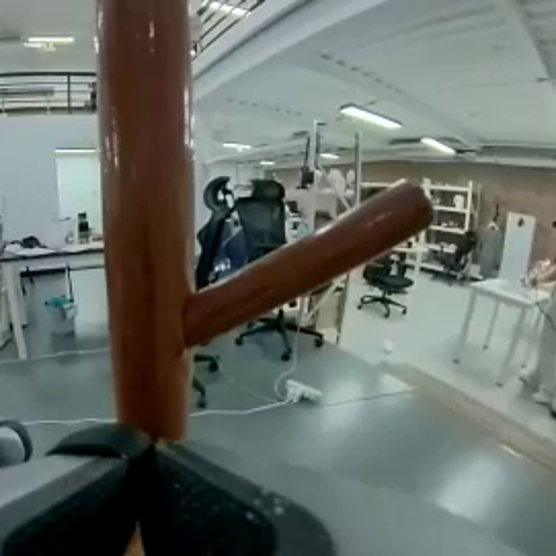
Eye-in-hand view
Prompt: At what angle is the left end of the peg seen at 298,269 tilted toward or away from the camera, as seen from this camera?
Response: 3° away.

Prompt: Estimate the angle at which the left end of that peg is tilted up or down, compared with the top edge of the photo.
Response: 27° down.

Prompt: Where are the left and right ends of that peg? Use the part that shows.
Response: 179,328 and 428,199

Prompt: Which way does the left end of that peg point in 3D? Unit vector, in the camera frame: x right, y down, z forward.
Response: (-0.88, 0.45, 0.11)

